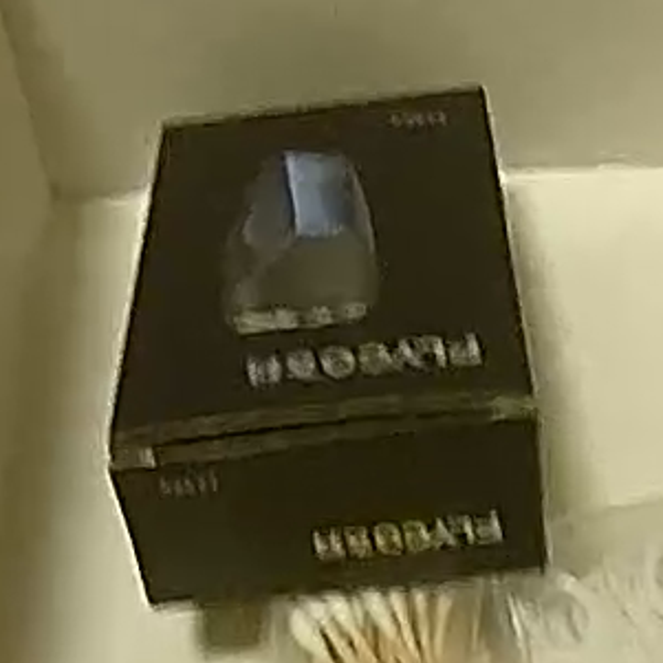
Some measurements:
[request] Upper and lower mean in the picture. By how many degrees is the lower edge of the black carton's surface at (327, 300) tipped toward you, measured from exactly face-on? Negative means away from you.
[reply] 56
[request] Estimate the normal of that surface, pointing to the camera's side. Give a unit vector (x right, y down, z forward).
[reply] x=-0.11, y=-0.81, z=-0.57
